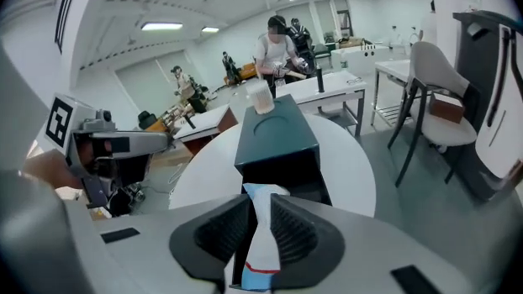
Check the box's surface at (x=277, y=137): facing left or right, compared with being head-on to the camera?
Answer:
left
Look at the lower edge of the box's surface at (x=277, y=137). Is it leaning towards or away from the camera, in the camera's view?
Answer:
towards the camera
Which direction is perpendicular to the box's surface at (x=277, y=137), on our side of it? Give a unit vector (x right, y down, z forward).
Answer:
x=-0.32, y=-0.69, z=-0.65
